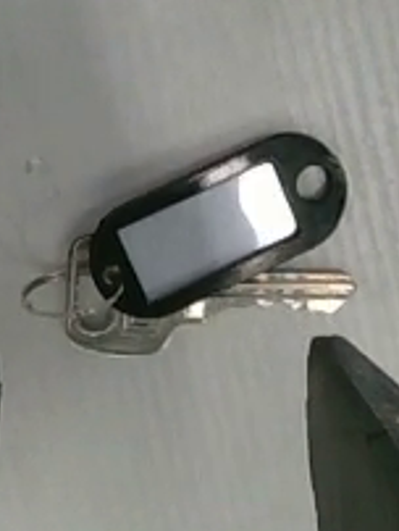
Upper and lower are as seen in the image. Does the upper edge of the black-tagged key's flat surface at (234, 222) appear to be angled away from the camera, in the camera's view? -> No.
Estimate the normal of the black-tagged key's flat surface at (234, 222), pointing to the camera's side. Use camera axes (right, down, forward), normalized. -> (0.12, 0.26, -0.96)
